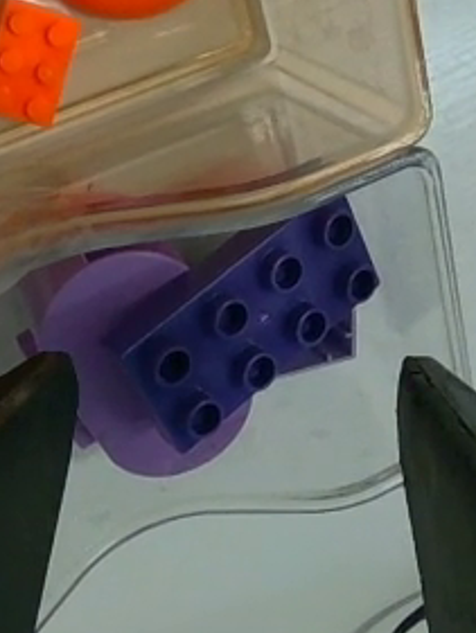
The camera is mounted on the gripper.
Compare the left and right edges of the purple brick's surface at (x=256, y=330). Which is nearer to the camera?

Left.

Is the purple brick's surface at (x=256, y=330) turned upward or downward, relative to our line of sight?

Down.

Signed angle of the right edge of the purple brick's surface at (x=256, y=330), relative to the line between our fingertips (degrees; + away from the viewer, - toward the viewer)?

33

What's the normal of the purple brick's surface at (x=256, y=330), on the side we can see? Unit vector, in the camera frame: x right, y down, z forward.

x=0.51, y=0.34, z=-0.79

